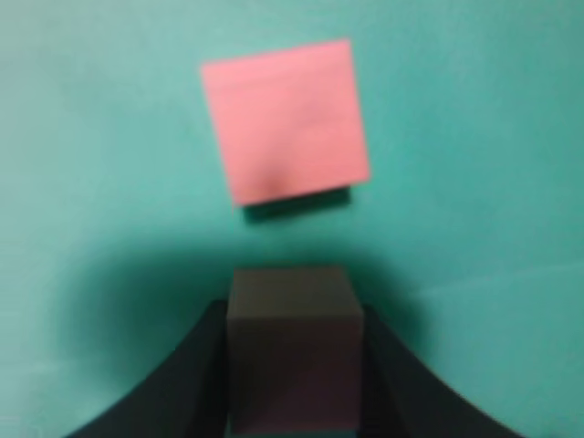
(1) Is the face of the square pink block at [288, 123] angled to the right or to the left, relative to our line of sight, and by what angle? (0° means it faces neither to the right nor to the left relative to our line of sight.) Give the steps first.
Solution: Normal (right, down, forward): x=0.12, y=0.26, z=-0.96
Result: Right by 7°.
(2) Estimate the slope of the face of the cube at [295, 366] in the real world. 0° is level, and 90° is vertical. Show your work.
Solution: Normal (right, down, forward): x=0.06, y=0.21, z=-0.98
Up: x=0.12, y=0.26, z=-0.96
Result: 5°.
